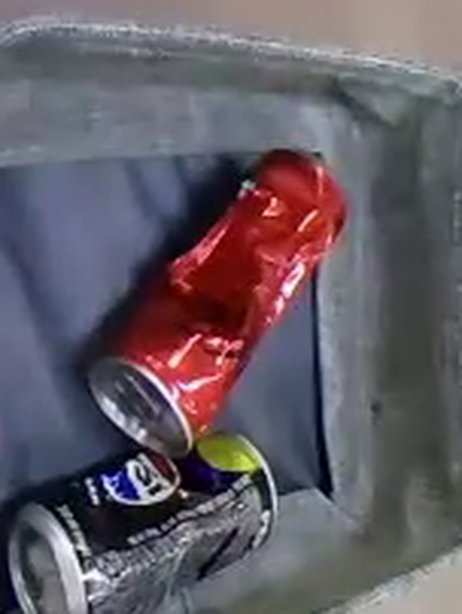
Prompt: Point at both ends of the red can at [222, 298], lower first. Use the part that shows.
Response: [125, 433] and [328, 169]

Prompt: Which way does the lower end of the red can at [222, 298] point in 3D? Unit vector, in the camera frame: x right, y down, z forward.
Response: (-0.55, 0.68, -0.49)

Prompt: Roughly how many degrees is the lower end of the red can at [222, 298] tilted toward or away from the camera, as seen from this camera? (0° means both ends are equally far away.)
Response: toward the camera by 30 degrees

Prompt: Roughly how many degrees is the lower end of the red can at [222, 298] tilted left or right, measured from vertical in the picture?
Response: left by 38 degrees

